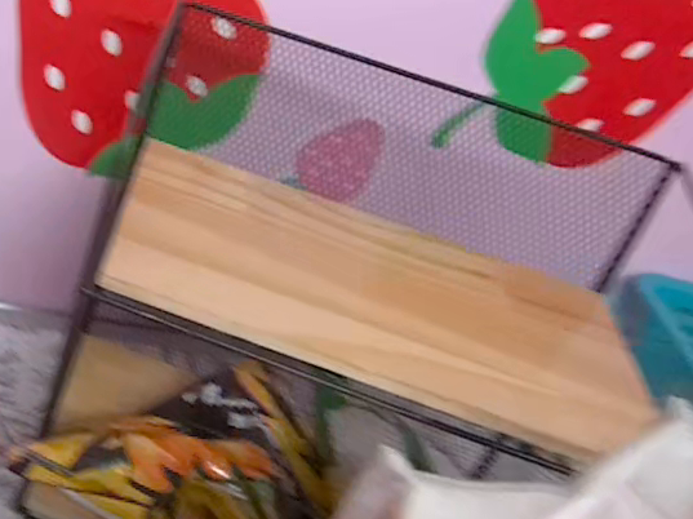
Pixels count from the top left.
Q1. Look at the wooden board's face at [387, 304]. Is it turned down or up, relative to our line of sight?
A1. Up

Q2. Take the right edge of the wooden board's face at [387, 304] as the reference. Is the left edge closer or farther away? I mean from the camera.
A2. Closer

